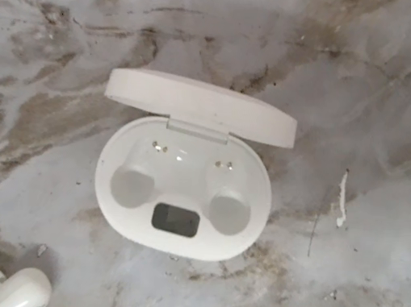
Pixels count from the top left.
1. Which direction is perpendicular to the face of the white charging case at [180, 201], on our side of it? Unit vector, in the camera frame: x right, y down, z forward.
x=0.01, y=-0.01, z=-1.00
